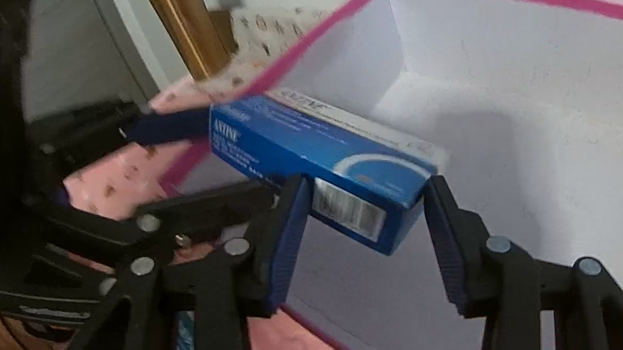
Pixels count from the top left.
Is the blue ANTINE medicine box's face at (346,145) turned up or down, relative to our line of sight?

Up

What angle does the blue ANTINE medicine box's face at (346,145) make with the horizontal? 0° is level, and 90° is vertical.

25 degrees

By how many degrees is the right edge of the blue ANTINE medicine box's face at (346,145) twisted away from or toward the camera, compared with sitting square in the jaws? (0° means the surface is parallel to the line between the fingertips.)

4 degrees away

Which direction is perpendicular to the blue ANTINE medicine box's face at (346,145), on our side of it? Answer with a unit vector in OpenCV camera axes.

[-0.01, -0.80, -0.60]

